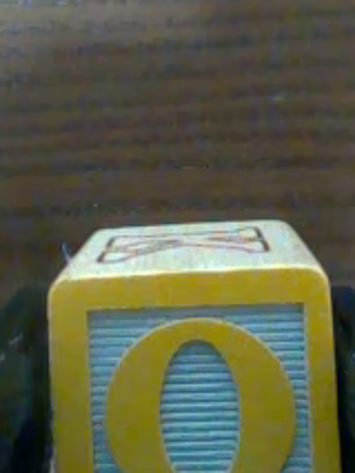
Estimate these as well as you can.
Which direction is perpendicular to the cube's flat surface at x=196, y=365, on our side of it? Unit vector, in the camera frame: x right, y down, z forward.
(-0.03, 0.18, -0.98)
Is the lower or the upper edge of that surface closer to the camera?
The upper edge
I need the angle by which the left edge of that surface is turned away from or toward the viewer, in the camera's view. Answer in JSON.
{"direction": "none", "degrees": 0}
